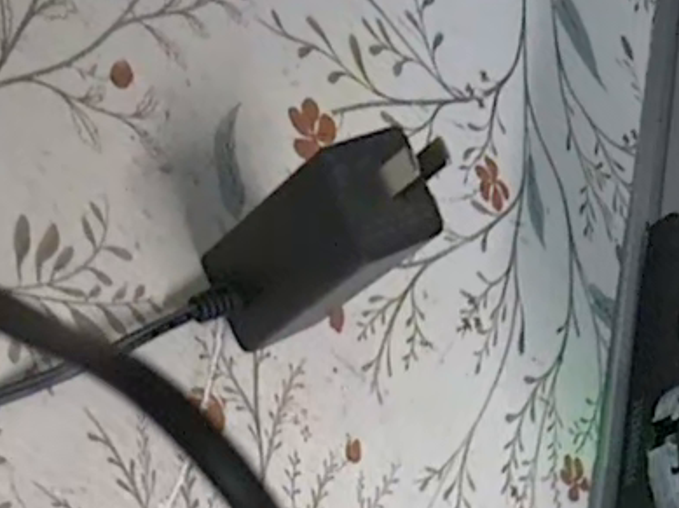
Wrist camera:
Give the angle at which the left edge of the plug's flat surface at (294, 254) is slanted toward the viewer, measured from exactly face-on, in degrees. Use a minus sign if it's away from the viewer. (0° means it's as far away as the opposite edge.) -35
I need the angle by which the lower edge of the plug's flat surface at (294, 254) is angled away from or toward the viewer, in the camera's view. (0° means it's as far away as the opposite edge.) away from the viewer by 5 degrees
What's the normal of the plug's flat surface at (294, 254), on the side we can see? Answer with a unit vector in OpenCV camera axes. (-0.54, 0.07, -0.84)
